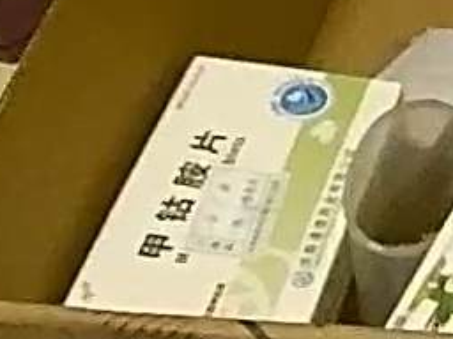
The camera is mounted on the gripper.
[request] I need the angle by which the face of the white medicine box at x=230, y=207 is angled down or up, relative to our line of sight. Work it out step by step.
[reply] Normal (right, down, forward): [-0.16, -0.70, -0.70]
Result: 43° up
